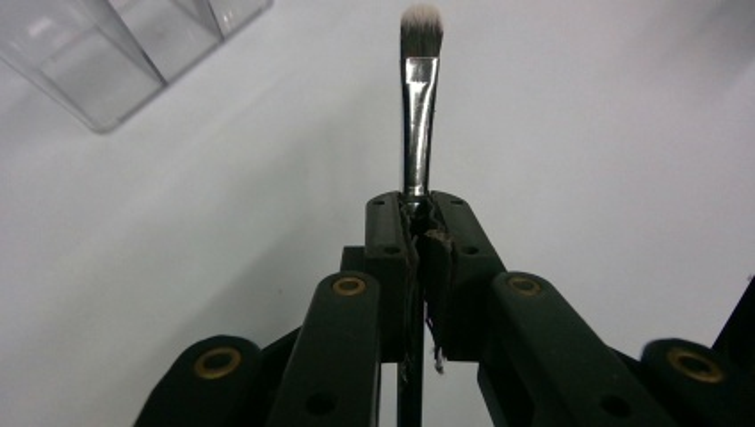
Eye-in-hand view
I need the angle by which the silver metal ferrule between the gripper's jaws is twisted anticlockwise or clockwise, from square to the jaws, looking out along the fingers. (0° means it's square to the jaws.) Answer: Clockwise by 1°.
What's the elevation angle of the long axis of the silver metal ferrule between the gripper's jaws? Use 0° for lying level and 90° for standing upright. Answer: 27°.
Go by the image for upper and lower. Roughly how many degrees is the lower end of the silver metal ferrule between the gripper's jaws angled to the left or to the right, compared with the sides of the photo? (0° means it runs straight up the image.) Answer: Left by 2°.
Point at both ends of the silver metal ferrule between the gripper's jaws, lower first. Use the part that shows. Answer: (414, 212) and (421, 57)
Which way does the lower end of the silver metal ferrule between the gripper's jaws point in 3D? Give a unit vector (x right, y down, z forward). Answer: [-0.03, 0.98, 0.17]
